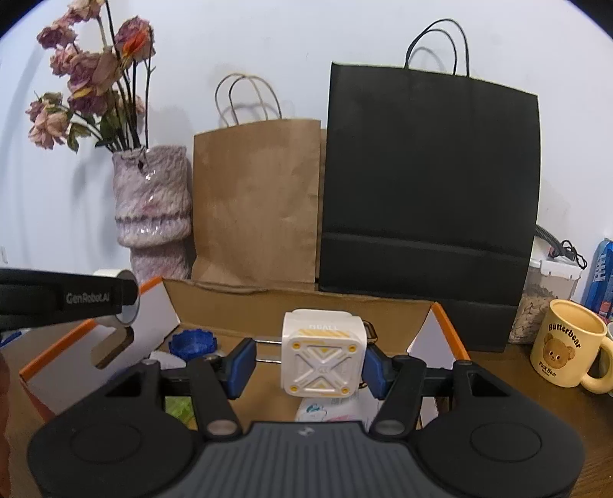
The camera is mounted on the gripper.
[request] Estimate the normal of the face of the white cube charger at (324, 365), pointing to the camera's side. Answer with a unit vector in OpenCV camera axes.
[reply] [-0.02, 0.18, -0.98]
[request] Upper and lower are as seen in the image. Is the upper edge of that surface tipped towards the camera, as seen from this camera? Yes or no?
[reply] yes
